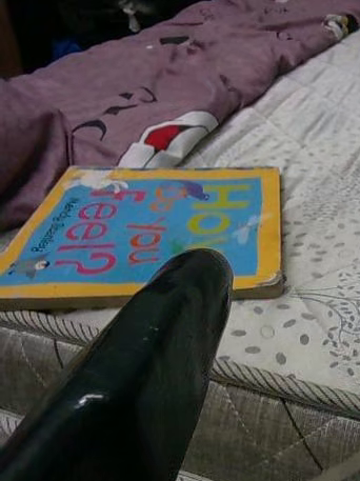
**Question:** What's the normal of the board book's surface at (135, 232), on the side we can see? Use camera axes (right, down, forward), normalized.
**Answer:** [-0.16, -0.81, -0.57]

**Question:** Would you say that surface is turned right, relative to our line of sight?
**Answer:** No

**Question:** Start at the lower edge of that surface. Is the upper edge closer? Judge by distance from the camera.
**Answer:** No

